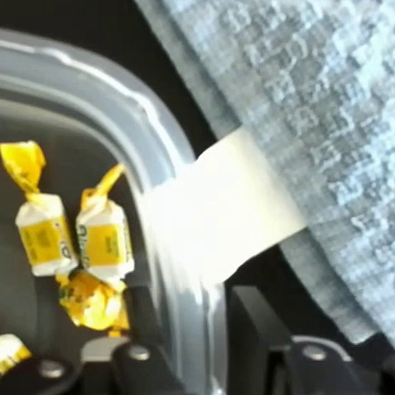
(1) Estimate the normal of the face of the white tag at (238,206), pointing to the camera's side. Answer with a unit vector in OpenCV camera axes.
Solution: (-0.02, 0.11, -0.99)
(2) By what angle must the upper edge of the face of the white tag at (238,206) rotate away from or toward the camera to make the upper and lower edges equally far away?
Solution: Turn it away from the camera by 7 degrees.
